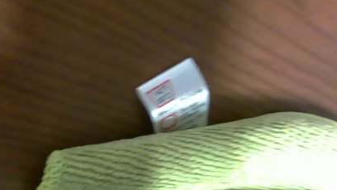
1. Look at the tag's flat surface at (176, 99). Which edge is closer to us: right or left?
left
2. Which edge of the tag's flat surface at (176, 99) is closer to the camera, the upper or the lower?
upper
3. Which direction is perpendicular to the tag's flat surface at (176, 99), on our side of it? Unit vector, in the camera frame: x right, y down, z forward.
[0.59, 0.18, -0.79]
